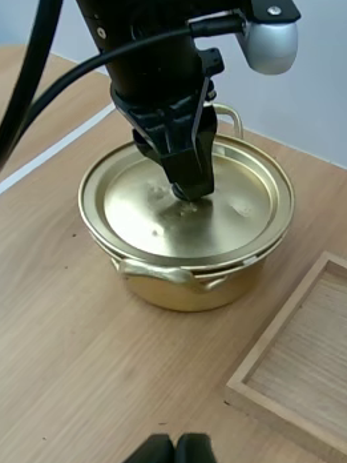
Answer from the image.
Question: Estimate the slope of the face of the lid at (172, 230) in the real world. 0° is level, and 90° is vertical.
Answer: 2 deg

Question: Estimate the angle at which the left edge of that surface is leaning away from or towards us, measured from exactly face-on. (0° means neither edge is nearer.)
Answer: away by 2 deg

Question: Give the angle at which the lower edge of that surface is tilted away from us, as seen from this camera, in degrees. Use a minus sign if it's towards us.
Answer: -48

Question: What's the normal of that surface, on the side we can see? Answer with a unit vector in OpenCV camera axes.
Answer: (-0.02, -0.74, -0.68)

